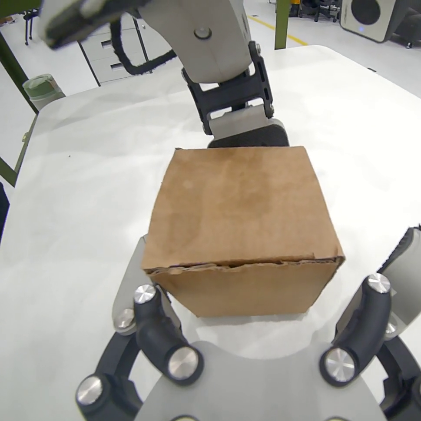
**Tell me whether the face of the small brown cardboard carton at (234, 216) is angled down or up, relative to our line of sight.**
Up.

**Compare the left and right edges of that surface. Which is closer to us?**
Right.

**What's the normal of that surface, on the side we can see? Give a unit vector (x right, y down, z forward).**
[-0.21, -0.61, -0.77]

